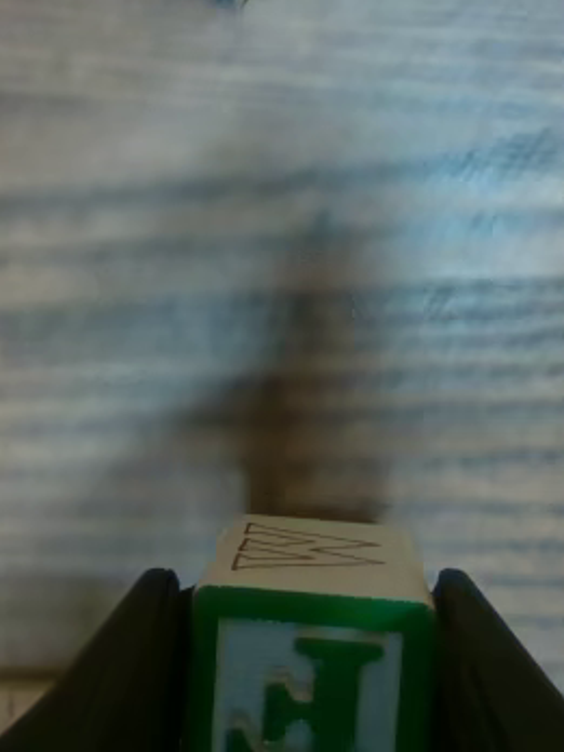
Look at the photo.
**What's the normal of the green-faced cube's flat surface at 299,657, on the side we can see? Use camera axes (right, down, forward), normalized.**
x=-0.08, y=0.05, z=-1.00

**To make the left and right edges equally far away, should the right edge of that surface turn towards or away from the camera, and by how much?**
turn it 4 degrees away from the camera

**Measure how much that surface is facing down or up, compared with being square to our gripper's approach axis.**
24 degrees up

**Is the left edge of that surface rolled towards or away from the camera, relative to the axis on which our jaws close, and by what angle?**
4 degrees away from the camera

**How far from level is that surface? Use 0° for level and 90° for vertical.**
4 degrees

